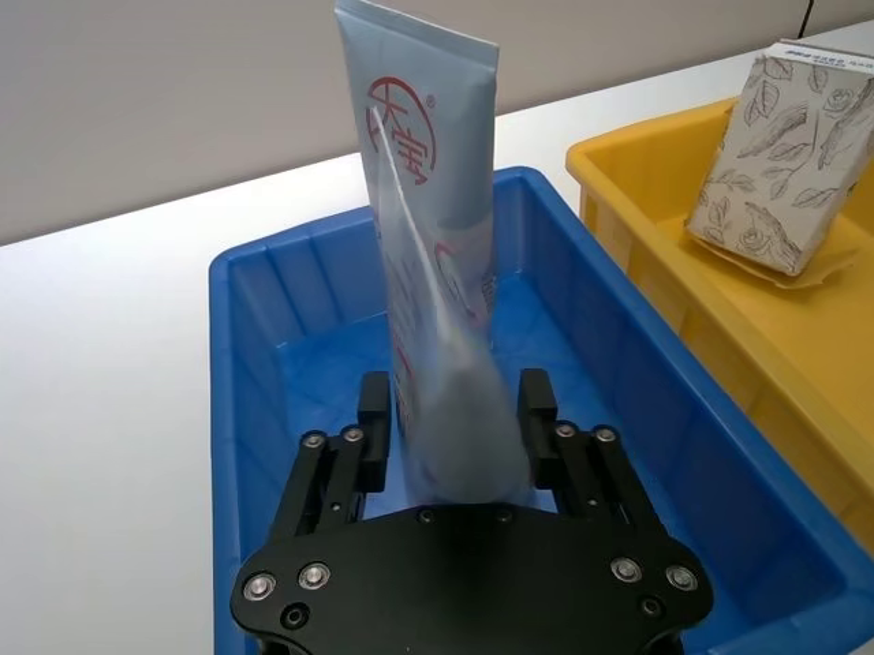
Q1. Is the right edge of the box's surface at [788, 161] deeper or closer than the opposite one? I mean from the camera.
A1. closer

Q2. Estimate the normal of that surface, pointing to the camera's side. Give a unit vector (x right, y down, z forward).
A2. [-0.71, 0.30, -0.64]

